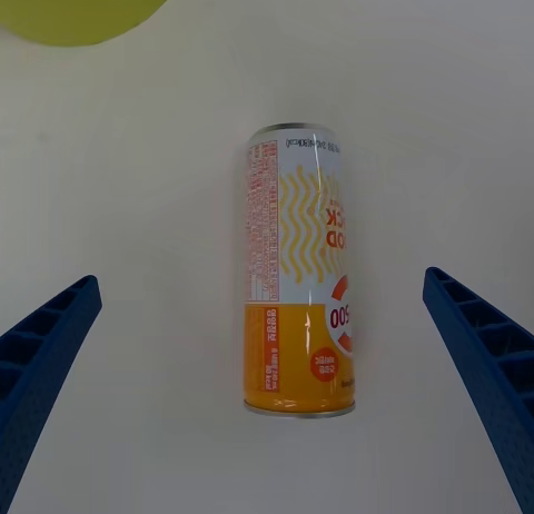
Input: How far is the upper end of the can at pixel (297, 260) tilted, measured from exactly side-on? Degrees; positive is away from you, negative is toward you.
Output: 5
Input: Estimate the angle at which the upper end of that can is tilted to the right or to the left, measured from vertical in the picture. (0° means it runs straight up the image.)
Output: 3 degrees to the left
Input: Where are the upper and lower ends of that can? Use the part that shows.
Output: (291, 123) and (305, 415)
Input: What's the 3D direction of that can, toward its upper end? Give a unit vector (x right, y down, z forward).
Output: (-0.03, -1.00, 0.09)
